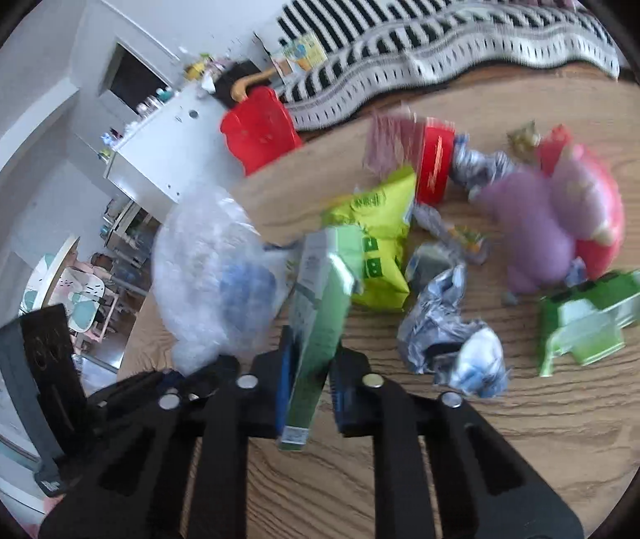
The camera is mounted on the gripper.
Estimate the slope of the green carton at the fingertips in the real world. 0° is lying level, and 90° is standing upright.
26°.
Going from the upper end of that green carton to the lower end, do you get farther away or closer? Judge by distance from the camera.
Farther away.
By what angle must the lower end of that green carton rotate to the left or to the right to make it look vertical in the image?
Turn it to the right by 13°.
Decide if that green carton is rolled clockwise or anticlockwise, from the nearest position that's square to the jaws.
Clockwise.
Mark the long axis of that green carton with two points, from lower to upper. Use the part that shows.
290,451 and 343,222
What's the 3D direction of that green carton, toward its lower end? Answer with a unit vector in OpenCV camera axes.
x=-0.21, y=0.98, z=0.08
